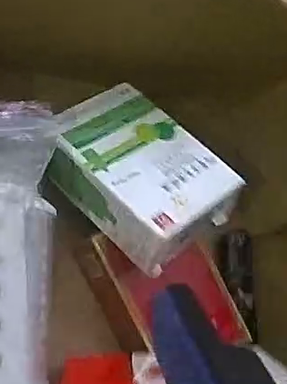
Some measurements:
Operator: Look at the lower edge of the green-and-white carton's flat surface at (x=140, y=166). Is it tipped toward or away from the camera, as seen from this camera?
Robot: toward
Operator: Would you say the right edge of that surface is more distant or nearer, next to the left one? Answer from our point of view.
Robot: more distant
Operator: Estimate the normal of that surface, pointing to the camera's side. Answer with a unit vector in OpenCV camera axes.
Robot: (0.27, -0.60, -0.75)
